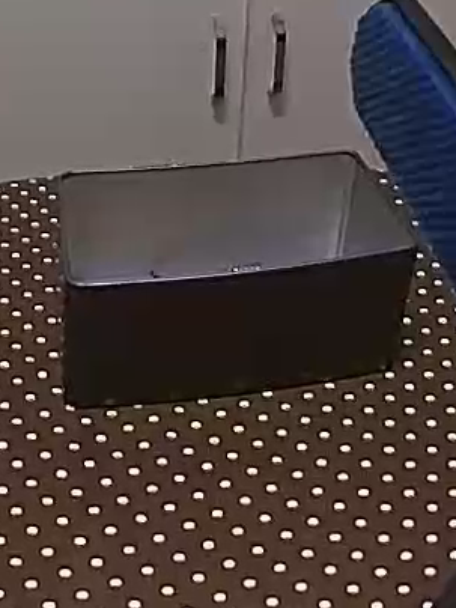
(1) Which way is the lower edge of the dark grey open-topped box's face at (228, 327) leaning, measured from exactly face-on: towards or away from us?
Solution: away
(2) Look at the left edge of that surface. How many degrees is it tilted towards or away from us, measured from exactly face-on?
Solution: towards by 16°
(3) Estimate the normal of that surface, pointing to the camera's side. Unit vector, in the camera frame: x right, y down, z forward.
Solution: [0.21, 0.60, -0.77]
